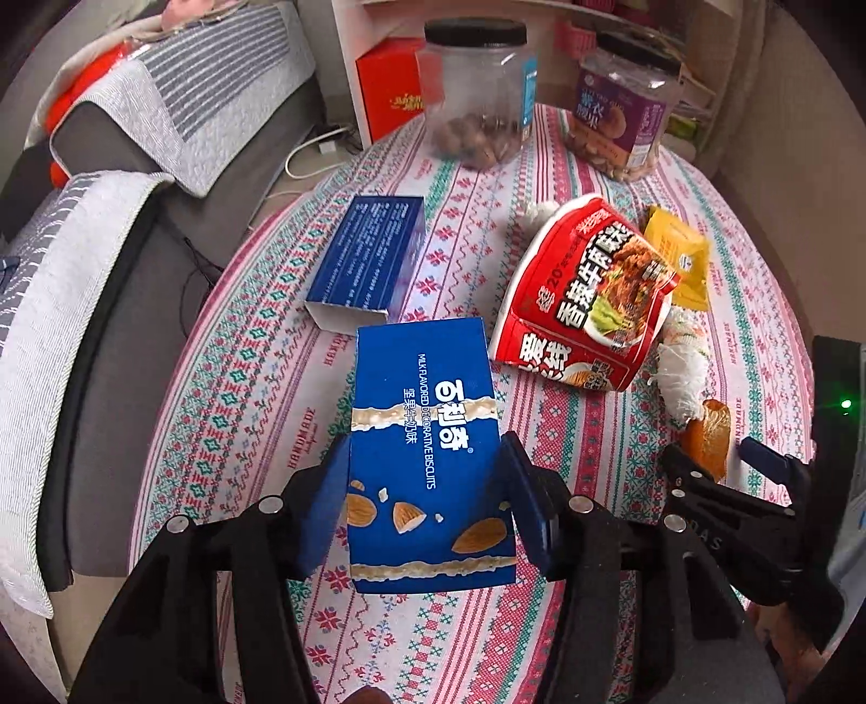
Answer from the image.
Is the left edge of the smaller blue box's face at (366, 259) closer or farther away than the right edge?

farther away

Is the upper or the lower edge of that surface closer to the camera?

the lower edge

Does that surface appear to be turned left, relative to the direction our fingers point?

yes

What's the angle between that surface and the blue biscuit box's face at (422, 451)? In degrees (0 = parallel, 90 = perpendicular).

5°

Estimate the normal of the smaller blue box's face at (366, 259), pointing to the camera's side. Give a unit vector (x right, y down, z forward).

x=-0.08, y=-0.48, z=-0.88

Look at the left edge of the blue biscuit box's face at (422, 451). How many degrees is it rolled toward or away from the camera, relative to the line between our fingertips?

3° away from the camera

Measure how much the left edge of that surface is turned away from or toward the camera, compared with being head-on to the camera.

3° away from the camera

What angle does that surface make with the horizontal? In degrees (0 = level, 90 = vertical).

4°

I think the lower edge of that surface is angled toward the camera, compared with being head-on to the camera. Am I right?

yes

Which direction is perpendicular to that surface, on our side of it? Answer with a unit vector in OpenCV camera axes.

x=-0.02, y=-0.51, z=-0.86

